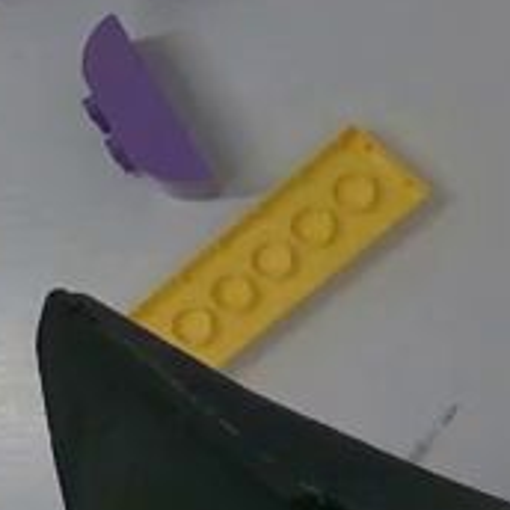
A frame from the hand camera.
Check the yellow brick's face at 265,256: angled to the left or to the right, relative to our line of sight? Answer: Left
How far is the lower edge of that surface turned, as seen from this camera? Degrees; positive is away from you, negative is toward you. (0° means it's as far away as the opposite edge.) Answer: -13
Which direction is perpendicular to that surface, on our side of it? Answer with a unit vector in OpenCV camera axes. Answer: (-0.17, -0.23, -0.96)
